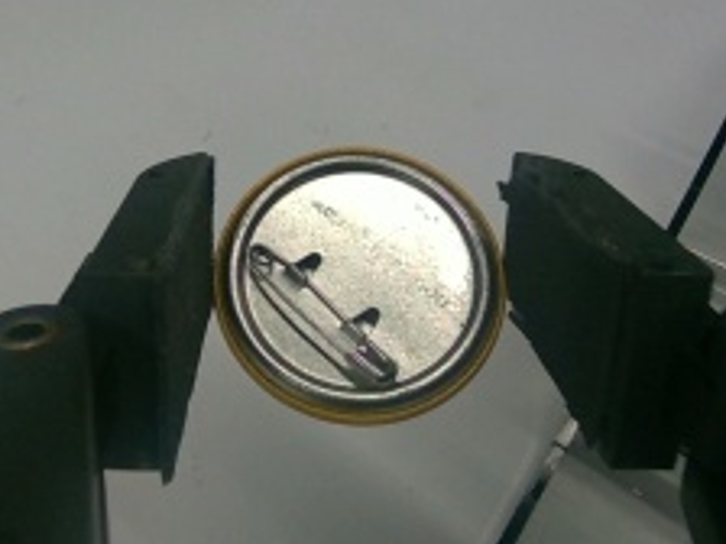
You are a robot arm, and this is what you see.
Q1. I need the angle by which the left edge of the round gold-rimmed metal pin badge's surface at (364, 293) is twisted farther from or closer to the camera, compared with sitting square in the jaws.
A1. 3° farther from the camera

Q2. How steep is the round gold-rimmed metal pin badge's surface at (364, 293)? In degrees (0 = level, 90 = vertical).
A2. 18°

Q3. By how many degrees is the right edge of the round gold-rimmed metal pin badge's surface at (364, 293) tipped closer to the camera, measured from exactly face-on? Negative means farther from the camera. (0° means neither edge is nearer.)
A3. -3

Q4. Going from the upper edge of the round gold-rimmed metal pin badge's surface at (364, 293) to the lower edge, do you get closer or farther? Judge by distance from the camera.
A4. Closer

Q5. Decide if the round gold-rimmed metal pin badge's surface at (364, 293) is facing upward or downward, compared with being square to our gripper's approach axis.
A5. Upward

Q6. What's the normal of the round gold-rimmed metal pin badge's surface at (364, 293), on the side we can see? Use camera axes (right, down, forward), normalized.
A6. x=0.05, y=-0.21, z=-0.98

